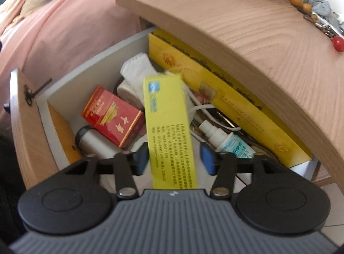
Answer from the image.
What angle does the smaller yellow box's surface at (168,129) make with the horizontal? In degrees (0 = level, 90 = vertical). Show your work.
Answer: Normal (right, down, forward): (-0.03, -0.22, -0.97)
Up: (0.03, -0.39, -0.92)
Result: 10 degrees
